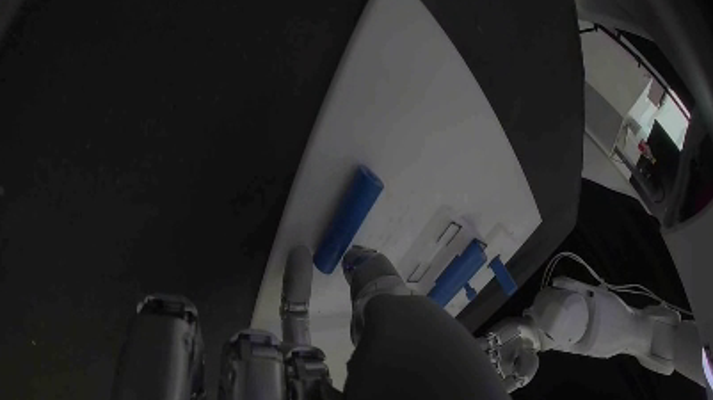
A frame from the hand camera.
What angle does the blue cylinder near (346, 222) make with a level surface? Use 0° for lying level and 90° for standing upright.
3 degrees
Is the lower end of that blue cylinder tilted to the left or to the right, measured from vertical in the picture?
Left
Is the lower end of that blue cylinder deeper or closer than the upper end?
Deeper
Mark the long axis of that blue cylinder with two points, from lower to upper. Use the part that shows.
(320, 271) and (373, 173)
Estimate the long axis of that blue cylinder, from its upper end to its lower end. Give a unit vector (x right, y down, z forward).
(-0.51, 0.77, 0.39)
